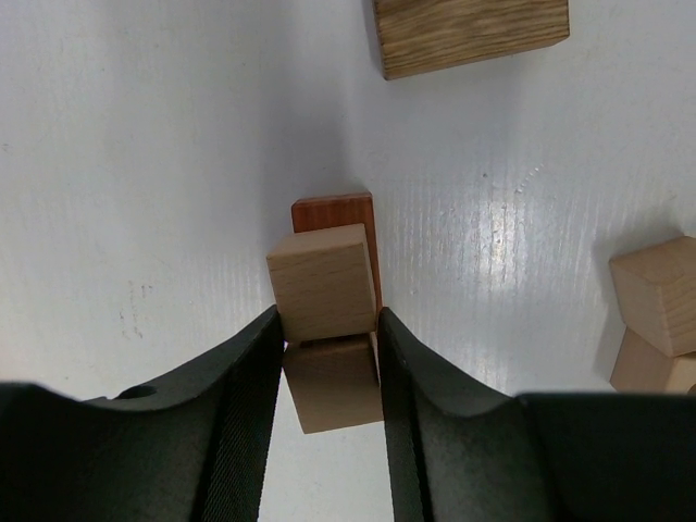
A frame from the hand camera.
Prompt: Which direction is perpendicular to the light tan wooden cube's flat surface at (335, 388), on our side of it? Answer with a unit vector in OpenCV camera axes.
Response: (0.00, 0.33, -0.94)

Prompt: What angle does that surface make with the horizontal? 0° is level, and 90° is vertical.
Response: 3 degrees

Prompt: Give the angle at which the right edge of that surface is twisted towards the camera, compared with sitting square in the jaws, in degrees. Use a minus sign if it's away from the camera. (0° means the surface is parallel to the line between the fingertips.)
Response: 0

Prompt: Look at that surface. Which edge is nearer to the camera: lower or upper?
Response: upper

